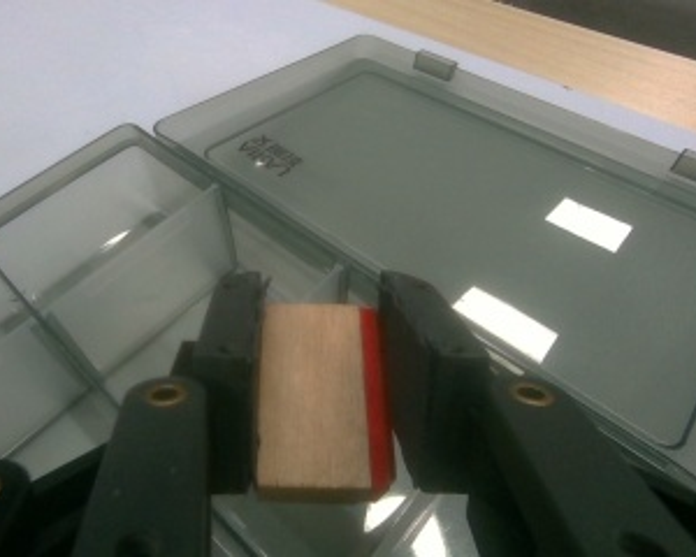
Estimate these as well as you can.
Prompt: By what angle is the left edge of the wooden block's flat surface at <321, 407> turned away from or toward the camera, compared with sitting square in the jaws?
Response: 4° toward

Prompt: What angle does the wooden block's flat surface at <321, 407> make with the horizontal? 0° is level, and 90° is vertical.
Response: 8°

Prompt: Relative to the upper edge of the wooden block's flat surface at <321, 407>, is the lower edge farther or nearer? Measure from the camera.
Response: nearer

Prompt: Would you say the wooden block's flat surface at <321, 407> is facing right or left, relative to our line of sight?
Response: right

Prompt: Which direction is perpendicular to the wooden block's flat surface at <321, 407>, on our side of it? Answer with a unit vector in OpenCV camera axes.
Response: (0.19, -0.61, -0.77)

